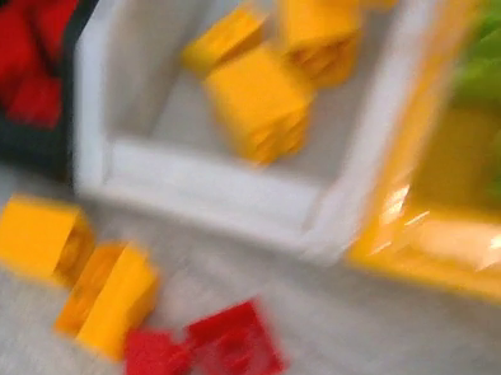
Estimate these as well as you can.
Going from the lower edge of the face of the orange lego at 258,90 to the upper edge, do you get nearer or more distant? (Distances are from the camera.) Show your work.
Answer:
Normal (right, down, forward): x=-0.04, y=-0.49, z=-0.87
Result: More distant.
